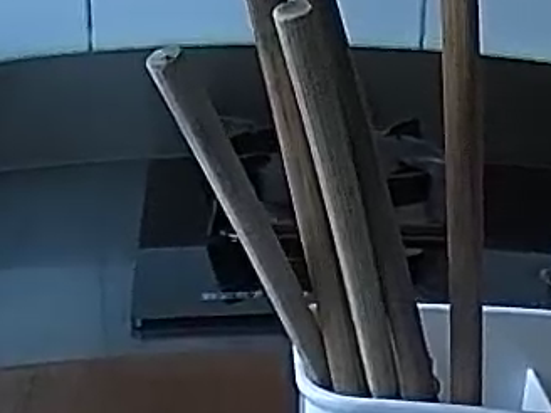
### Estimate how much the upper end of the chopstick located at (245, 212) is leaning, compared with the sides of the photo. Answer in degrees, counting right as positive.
-27

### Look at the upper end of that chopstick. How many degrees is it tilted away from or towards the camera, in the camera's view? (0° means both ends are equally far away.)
35° towards the camera.

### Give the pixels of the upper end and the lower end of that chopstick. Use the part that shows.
(159, 49) and (327, 380)

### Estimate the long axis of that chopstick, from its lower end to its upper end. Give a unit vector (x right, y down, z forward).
x=-0.34, y=-0.76, z=-0.56

